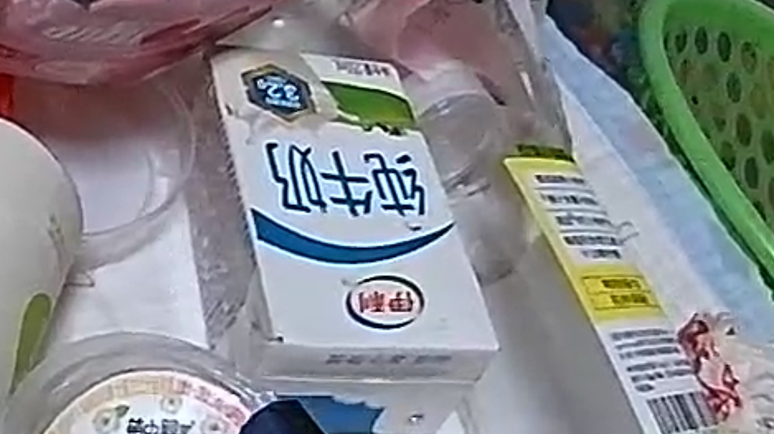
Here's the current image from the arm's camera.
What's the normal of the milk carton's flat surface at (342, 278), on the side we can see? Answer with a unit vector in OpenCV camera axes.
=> [0.36, -0.68, -0.64]
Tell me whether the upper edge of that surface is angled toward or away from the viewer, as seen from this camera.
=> Away from the viewer
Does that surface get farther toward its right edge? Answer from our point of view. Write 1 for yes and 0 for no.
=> 1
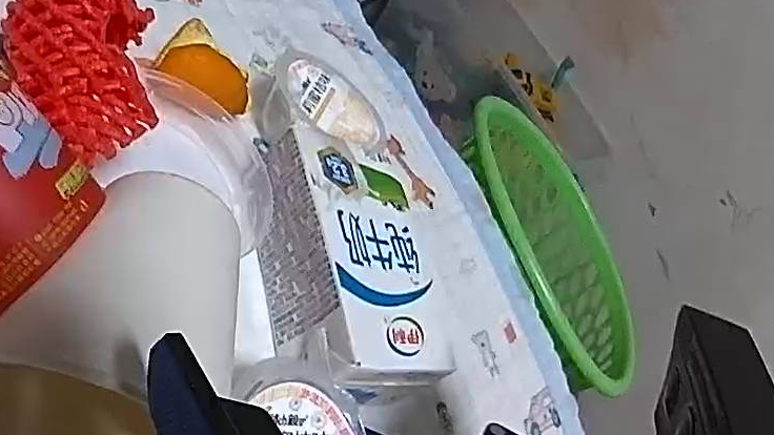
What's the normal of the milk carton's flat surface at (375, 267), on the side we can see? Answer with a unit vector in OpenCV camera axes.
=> [0.67, -0.53, -0.52]
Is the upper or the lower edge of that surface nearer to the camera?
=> The lower edge
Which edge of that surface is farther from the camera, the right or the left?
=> The right edge
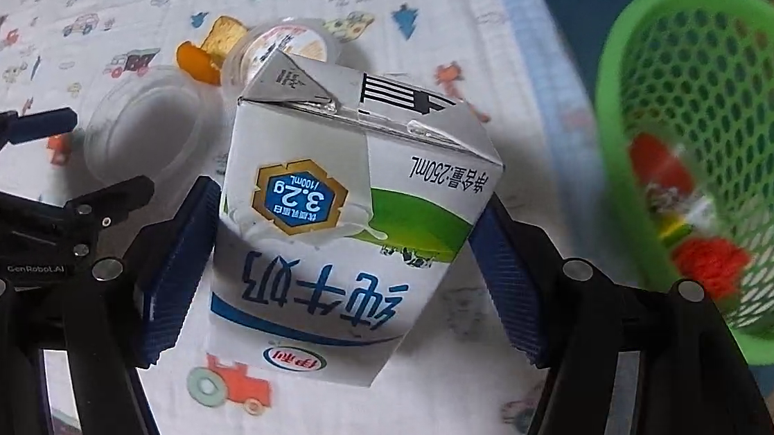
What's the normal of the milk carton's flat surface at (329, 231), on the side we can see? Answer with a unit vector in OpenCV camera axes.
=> [0.08, 0.52, -0.85]
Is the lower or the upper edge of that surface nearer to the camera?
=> The upper edge
